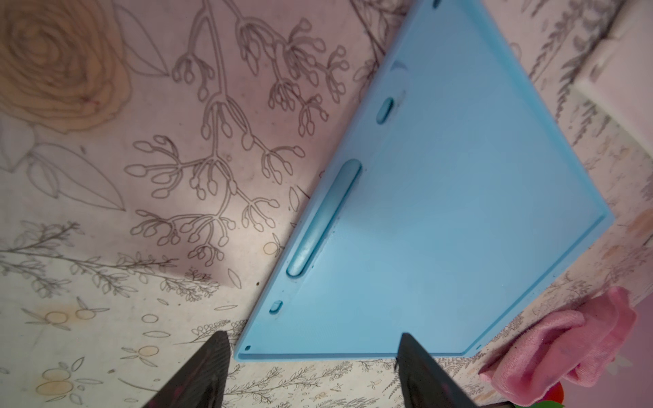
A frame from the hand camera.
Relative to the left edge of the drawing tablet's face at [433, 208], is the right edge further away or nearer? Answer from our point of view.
further away
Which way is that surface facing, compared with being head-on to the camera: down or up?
down
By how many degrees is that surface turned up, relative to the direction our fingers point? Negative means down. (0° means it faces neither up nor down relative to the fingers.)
-4
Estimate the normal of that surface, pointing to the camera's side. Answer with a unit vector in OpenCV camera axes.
[0.33, 0.47, -0.82]
